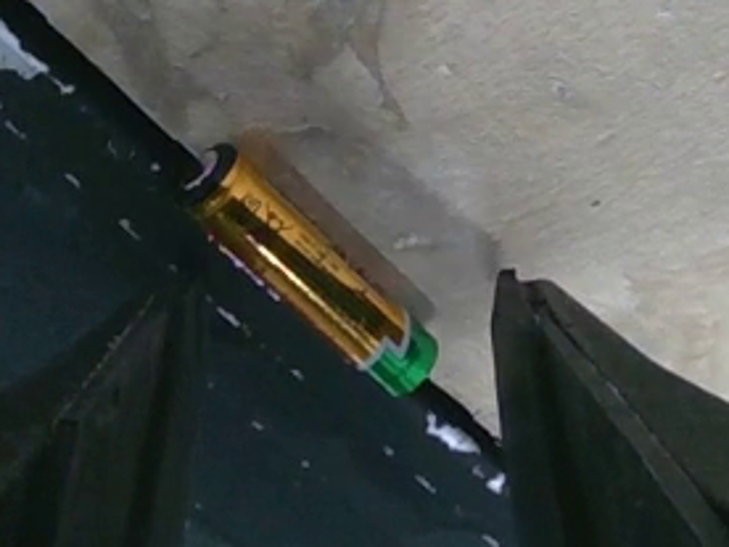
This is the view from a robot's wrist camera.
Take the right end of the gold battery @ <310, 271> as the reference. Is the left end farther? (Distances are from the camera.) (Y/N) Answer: N
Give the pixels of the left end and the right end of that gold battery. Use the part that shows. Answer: <199, 165> and <424, 378>
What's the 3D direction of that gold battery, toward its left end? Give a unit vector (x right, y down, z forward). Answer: (-0.66, -0.63, -0.41)
